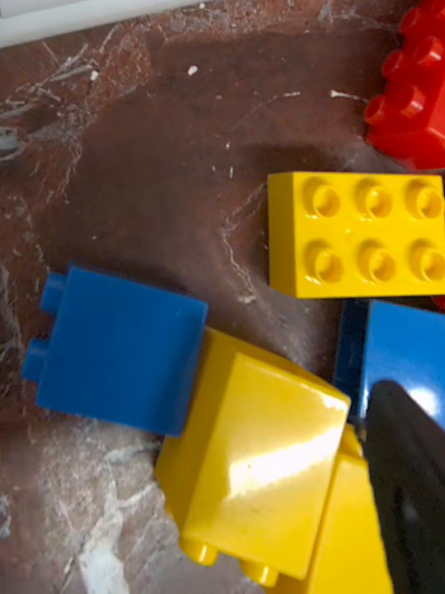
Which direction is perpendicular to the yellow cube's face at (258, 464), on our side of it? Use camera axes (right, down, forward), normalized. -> [0.29, 0.14, -0.95]
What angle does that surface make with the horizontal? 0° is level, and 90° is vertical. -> 1°.
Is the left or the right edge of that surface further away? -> Right.
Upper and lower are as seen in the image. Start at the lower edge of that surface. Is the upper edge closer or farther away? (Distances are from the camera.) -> Closer.
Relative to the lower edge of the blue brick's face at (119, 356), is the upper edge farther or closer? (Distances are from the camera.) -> Closer.
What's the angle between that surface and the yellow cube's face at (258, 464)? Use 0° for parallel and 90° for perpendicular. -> 1°.
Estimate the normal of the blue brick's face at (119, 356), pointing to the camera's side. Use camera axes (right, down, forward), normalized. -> [0.30, 0.16, -0.94]
